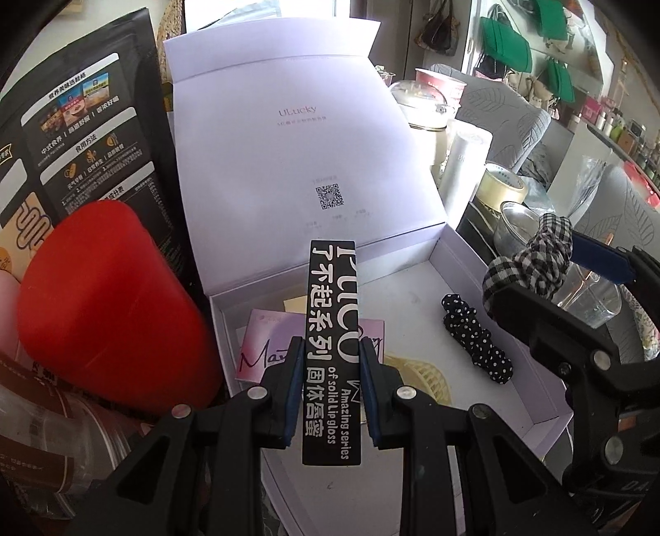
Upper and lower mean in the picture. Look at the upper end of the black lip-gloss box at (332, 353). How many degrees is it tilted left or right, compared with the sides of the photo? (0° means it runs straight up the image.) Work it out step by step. Ends: upper (331, 240); lower (332, 465)
Result: 0 degrees
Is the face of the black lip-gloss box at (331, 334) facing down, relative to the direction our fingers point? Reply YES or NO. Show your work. Normal (right, down, forward): [0.03, -0.53, -0.85]
Fingers: [-0.02, -0.22, 0.98]
Result: NO
